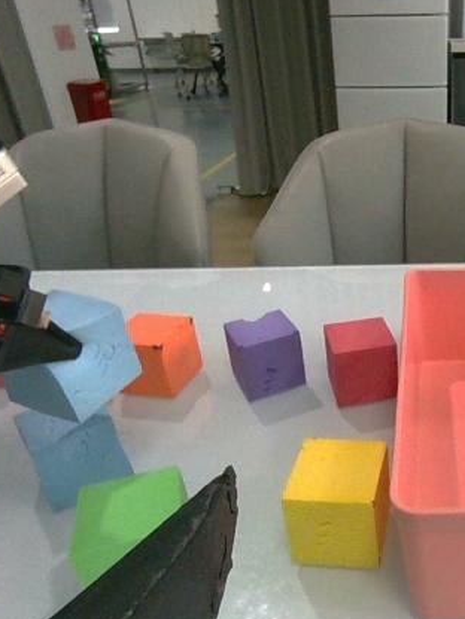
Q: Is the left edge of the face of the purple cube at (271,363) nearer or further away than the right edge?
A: nearer
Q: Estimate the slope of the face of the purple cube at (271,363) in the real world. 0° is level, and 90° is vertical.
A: 89 deg
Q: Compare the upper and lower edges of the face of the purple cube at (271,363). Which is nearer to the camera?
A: the upper edge
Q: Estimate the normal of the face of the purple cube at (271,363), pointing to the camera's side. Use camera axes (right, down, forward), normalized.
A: (0.26, 0.39, -0.88)
